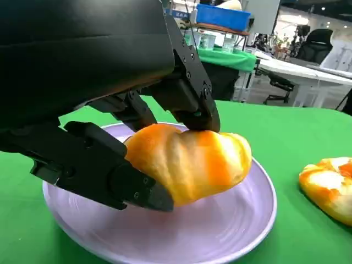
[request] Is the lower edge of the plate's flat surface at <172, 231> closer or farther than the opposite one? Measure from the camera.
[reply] closer
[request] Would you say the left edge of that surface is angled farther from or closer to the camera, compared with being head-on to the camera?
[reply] closer
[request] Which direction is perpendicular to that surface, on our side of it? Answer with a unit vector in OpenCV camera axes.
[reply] [0.13, -0.90, -0.41]
